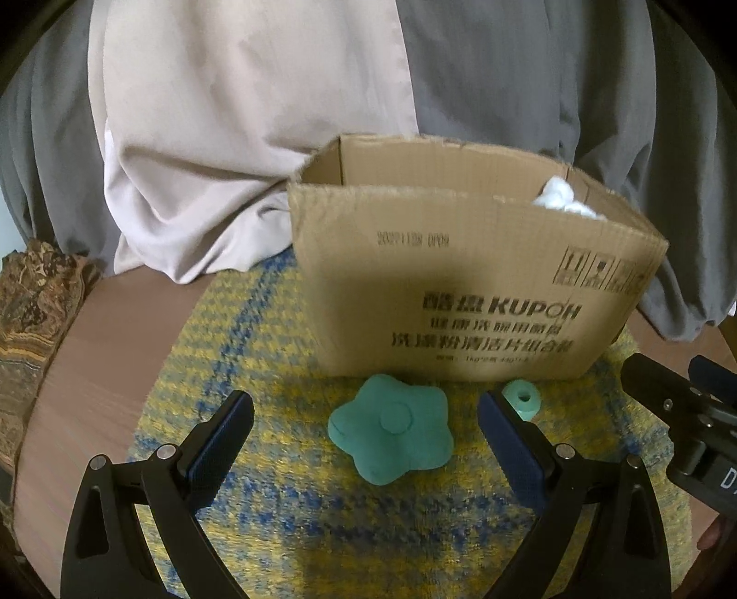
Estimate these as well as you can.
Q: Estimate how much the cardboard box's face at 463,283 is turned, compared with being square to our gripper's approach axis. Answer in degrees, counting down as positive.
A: 31
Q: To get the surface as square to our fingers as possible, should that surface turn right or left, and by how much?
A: Turn it right by 7 deg.
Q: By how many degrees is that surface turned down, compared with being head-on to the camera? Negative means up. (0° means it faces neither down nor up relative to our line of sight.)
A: 40
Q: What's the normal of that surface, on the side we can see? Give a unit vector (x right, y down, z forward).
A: (-0.09, 0.68, -0.72)
